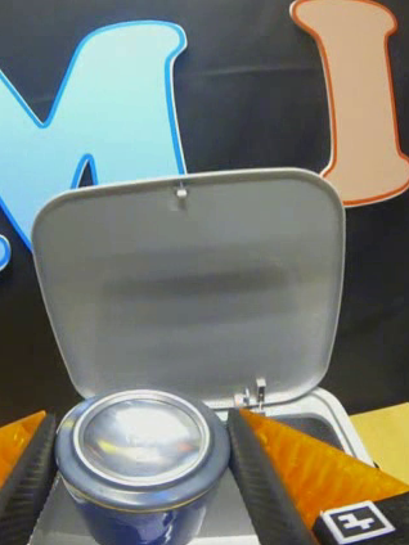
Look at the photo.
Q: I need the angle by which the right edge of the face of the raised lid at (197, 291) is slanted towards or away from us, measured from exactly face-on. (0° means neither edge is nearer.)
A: 4 deg away.
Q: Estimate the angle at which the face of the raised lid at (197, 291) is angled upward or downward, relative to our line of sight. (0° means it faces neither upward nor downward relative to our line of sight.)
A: 30 deg down.
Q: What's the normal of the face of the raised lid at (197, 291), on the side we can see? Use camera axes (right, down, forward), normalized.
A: [0.08, 0.45, -0.89]
